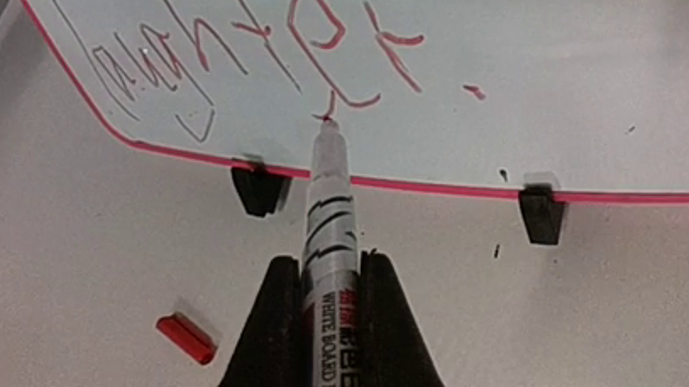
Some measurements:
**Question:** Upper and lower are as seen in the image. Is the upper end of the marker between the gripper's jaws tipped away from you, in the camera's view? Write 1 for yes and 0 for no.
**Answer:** 1

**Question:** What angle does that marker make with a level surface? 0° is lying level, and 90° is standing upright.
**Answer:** 37°

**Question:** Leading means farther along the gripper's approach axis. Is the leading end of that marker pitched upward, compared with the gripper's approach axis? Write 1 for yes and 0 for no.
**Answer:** 0

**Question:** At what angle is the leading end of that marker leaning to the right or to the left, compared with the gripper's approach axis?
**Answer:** 0°

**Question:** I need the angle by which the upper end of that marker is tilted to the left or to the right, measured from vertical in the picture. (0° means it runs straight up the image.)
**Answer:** 0°

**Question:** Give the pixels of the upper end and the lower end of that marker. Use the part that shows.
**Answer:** (330, 119) and (329, 386)

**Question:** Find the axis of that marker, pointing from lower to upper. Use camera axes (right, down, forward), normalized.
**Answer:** x=-0.02, y=-0.54, z=0.84

